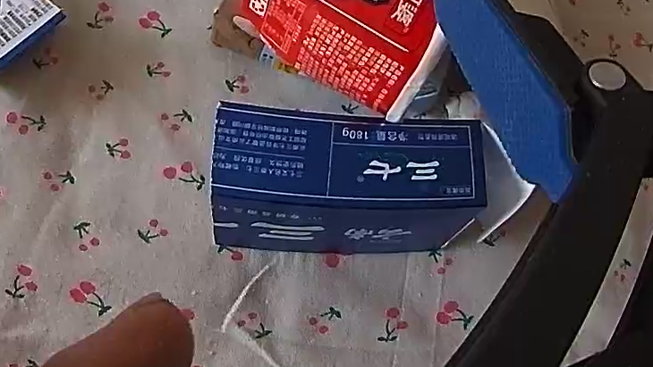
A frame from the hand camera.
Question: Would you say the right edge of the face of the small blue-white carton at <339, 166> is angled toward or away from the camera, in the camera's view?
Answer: away

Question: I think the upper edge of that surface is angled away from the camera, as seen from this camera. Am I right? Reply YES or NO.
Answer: YES

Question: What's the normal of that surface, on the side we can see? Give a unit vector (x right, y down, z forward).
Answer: [0.19, -0.27, -0.94]

